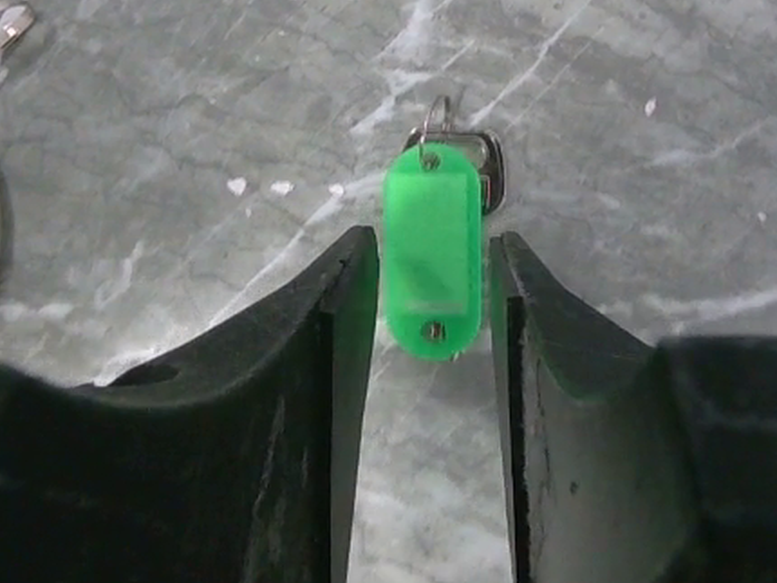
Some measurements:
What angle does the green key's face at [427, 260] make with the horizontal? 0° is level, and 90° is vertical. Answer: 5 deg
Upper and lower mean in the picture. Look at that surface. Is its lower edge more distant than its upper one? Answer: yes
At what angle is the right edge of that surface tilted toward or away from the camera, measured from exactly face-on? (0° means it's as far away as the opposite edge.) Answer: toward by 7 deg
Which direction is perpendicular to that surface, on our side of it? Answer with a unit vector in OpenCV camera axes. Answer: (-0.16, 0.29, -0.94)
